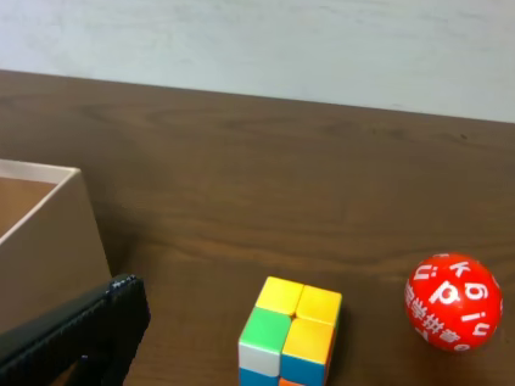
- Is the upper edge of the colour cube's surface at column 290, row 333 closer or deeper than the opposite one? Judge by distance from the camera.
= deeper
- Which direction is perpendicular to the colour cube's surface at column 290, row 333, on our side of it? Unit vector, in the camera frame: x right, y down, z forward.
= x=-0.02, y=-0.82, z=-0.57
